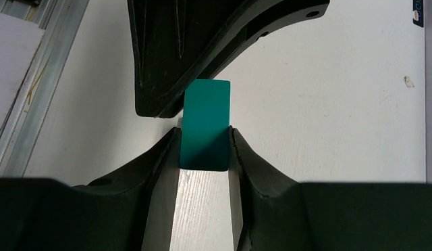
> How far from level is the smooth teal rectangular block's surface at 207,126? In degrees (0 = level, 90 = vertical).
15°
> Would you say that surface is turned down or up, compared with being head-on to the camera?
up
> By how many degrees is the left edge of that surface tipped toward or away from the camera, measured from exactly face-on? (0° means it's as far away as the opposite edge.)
toward by 2°
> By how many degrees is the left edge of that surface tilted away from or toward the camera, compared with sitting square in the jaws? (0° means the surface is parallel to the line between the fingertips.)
toward by 4°
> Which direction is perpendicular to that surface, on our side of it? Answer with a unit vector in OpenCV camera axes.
(0.07, -0.22, -0.97)
